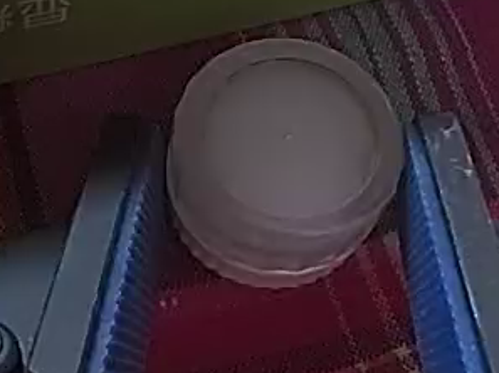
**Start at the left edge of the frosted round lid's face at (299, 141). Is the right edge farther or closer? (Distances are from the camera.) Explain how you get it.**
Normal (right, down, forward): [0.11, -0.33, -0.94]
Result: Farther.

